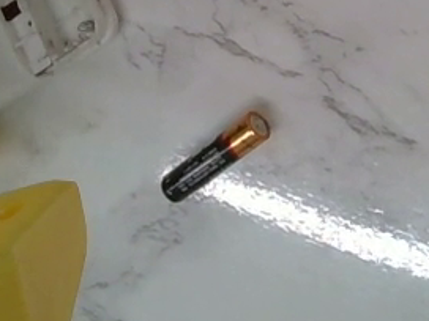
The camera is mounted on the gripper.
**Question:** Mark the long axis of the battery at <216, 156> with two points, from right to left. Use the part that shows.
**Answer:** <266, 120> and <164, 194>

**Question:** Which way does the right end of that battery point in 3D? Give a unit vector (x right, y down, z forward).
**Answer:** (0.67, -0.46, -0.58)

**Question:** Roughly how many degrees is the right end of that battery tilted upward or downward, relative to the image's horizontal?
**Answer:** Up by 36 degrees.

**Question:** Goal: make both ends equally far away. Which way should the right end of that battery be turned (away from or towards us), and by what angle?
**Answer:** Turn it away from us by 36 degrees.

